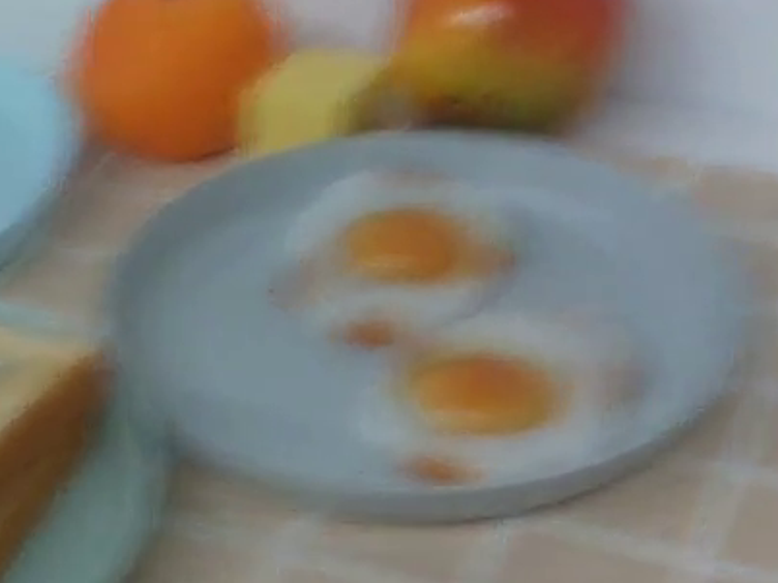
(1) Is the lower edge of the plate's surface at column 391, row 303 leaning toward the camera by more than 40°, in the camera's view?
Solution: yes
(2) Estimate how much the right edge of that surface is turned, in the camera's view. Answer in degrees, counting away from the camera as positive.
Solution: -1
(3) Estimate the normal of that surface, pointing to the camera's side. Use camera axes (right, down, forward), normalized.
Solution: [-0.01, -0.80, -0.61]
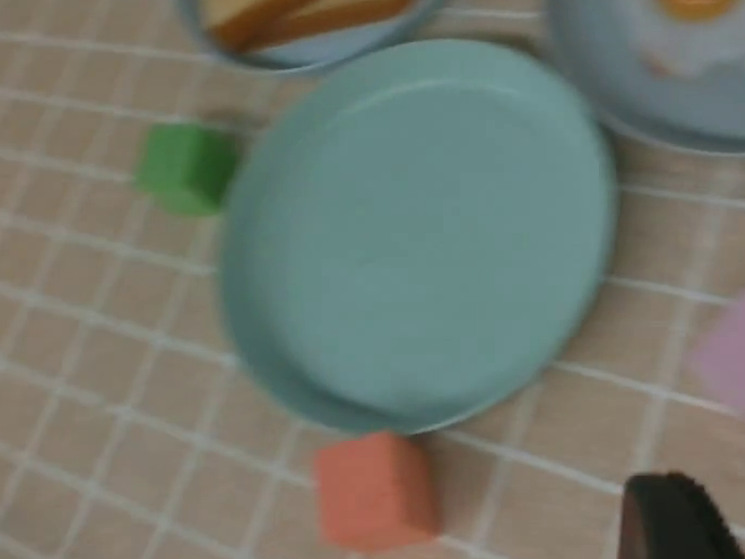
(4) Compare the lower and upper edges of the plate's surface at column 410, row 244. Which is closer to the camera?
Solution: the lower edge
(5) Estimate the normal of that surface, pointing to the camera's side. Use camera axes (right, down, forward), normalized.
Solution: [-0.45, -0.37, -0.81]
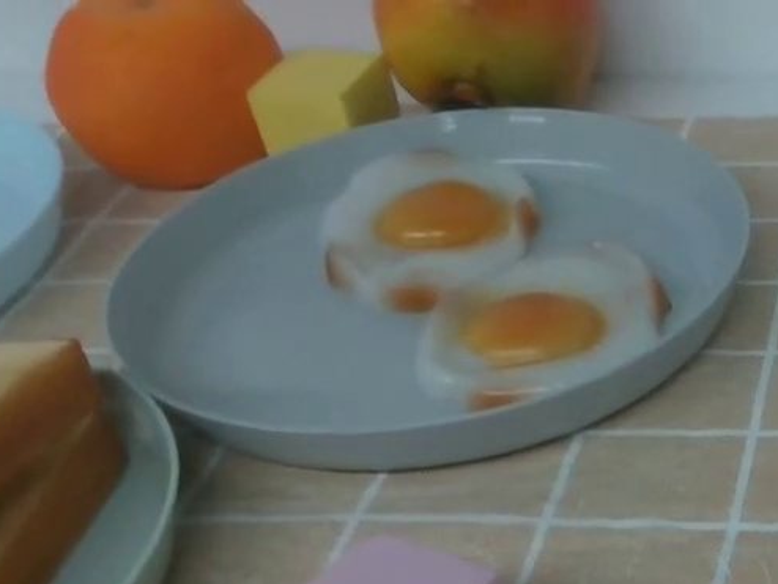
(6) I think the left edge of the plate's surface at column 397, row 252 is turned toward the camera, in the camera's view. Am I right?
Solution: no
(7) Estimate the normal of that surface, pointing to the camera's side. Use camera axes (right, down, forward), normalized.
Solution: [-0.29, -0.82, -0.50]
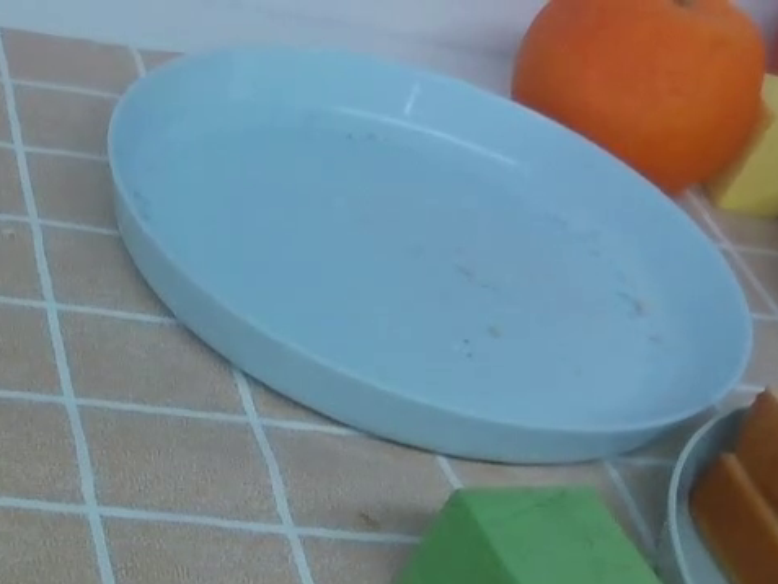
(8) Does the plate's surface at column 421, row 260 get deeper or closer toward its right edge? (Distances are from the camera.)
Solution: deeper
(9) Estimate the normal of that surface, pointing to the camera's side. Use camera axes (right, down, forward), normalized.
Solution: [0.38, -0.78, -0.49]
